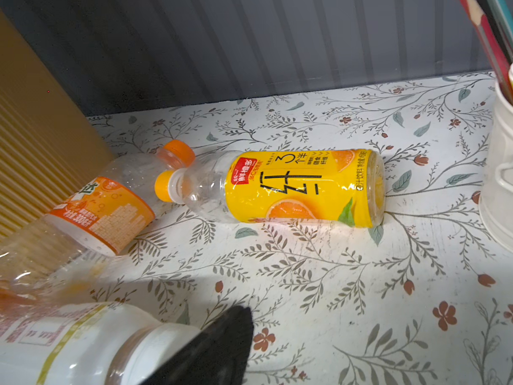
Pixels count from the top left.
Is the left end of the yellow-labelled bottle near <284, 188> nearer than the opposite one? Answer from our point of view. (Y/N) N
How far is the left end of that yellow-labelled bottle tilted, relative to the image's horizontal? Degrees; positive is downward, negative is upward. 2
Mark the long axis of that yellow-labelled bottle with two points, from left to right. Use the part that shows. <154, 193> and <384, 184>
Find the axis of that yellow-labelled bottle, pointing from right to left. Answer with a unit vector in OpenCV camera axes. x=-0.79, y=0.01, z=0.61
